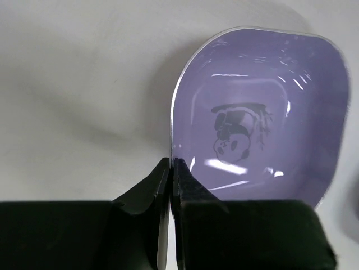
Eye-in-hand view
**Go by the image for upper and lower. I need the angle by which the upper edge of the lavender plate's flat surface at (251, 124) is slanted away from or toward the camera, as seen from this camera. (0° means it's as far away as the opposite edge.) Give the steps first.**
Normal (right, down, forward): (0.19, 0.24, -0.95)
Result: 13° toward

